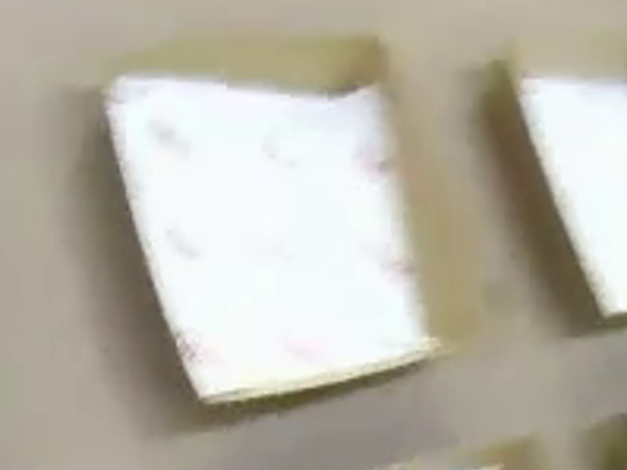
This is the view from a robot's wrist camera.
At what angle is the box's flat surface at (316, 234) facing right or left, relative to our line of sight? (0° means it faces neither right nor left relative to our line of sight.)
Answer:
33° right
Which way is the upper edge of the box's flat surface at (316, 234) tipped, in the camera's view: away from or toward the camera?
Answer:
away from the camera
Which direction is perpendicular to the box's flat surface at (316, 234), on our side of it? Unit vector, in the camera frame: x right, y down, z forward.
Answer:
[0.50, -0.39, -0.78]
